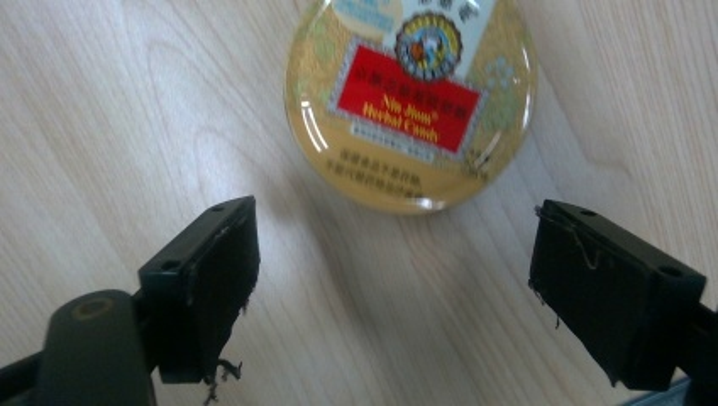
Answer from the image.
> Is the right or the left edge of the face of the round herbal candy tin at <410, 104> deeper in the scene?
Right.
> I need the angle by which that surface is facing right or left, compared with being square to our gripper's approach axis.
4° right.
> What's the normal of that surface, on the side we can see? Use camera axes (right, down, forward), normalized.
x=0.07, y=0.18, z=-0.98
